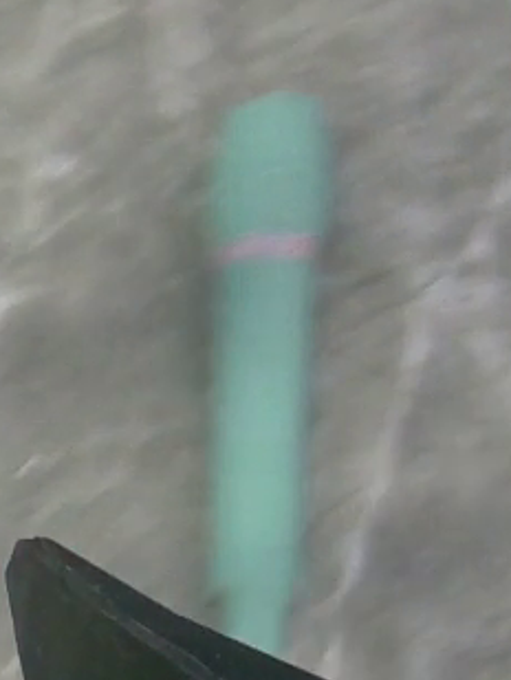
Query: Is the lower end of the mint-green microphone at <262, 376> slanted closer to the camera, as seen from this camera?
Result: yep
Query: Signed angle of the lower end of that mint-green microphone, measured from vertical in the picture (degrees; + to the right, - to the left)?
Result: -1
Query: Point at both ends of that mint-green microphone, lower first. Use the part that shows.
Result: <254, 650> and <268, 94>
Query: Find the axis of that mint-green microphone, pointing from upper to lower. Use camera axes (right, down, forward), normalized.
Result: x=0.00, y=0.97, z=-0.24
